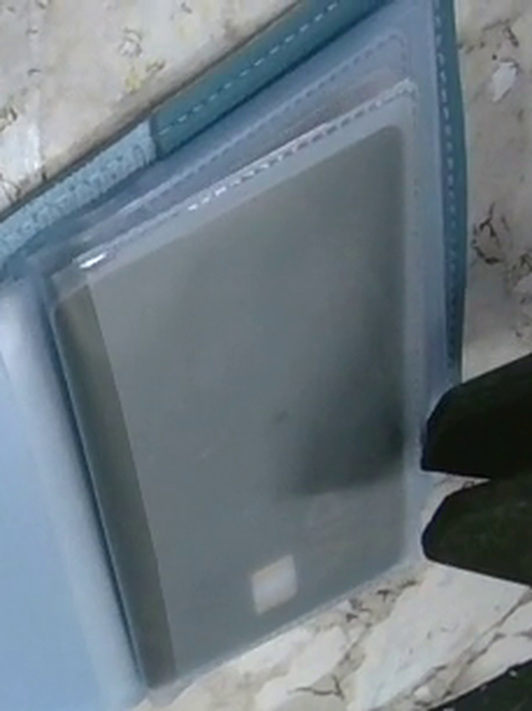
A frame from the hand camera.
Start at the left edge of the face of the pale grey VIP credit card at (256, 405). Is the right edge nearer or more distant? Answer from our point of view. more distant
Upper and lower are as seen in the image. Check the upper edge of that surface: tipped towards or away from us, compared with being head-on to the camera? towards
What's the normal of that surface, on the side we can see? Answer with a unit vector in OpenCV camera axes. [0.69, 0.24, -0.68]
